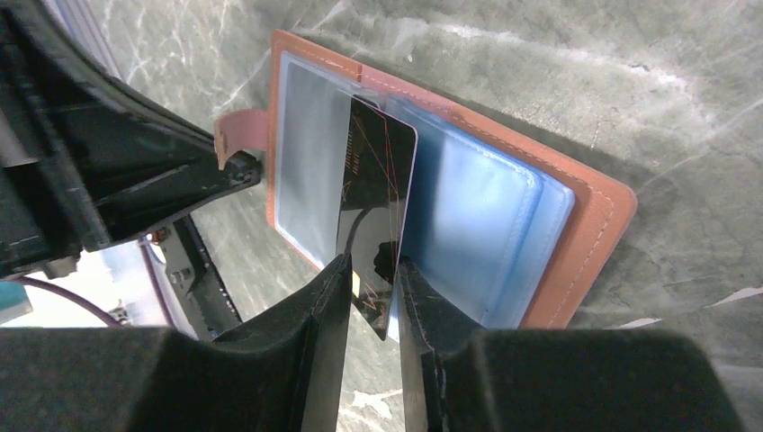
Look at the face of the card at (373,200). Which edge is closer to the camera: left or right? Right.
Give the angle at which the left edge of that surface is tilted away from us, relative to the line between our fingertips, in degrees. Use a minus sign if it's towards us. 49
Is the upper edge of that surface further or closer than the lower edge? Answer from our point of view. Closer.
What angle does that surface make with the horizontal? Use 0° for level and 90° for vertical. 7 deg.
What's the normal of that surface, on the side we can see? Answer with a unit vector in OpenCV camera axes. (-0.77, 0.19, -0.61)
